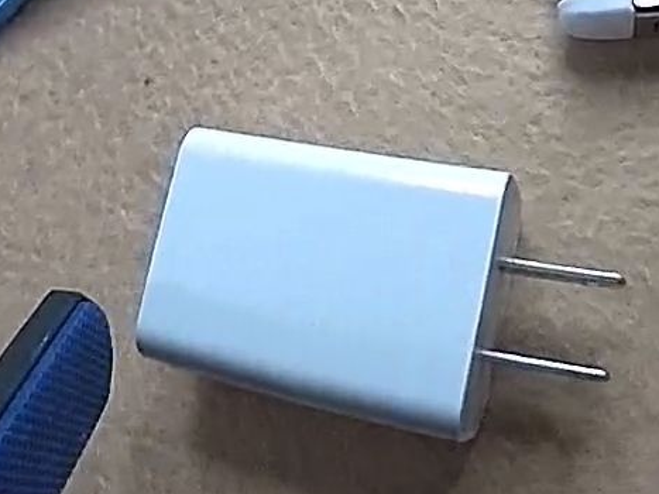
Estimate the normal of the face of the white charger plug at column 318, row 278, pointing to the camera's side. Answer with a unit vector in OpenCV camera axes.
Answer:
x=-0.30, y=-0.13, z=-0.95
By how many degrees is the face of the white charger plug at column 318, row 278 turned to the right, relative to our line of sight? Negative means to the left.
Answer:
-18
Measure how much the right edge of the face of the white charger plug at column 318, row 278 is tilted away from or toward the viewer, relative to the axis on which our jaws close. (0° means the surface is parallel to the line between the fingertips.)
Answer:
12° toward the viewer
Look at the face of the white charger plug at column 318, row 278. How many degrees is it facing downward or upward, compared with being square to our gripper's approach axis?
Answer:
35° upward
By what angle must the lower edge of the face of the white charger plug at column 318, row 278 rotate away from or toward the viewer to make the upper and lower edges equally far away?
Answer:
turn it 6° away from the viewer
